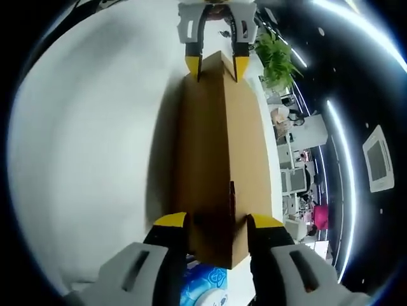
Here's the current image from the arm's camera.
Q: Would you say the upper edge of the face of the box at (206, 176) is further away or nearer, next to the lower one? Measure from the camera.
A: further away
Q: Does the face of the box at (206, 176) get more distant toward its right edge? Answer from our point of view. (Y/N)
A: N
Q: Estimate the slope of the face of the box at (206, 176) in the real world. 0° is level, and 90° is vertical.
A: 88 degrees
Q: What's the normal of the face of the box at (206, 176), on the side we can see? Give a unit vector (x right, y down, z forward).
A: [-0.63, -0.27, -0.73]
